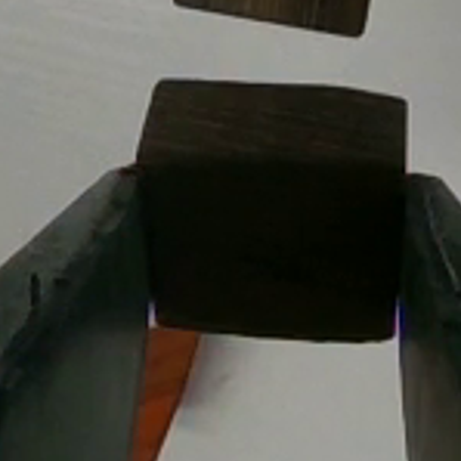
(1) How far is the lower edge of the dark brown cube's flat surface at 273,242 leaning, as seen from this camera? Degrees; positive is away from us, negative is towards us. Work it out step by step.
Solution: Normal (right, down, forward): (-0.13, 0.61, -0.78)
Result: 38
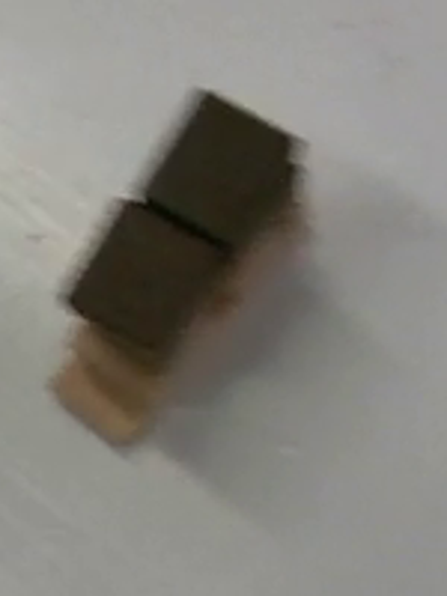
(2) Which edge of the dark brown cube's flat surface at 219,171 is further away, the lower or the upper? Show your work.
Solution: Normal (right, down, forward): (-0.01, -0.24, -0.97)
Result: upper
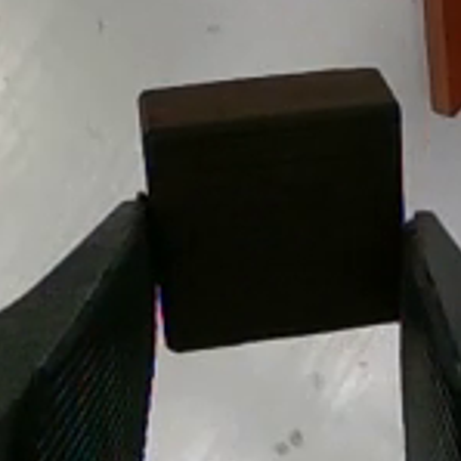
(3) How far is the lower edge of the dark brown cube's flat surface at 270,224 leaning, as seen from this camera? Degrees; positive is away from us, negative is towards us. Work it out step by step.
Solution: Normal (right, down, forward): (0.04, 0.44, -0.90)
Result: 26
